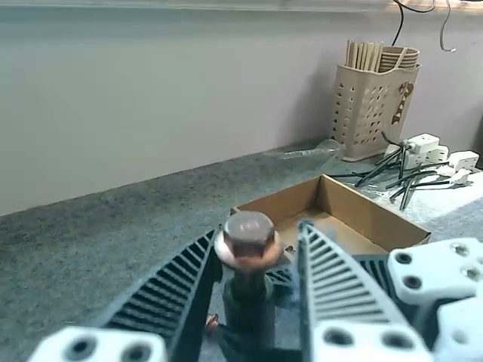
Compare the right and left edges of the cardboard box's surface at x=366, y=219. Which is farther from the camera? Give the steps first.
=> Normal (right, down, forward): (-0.81, 0.24, -0.53)
Result: Left
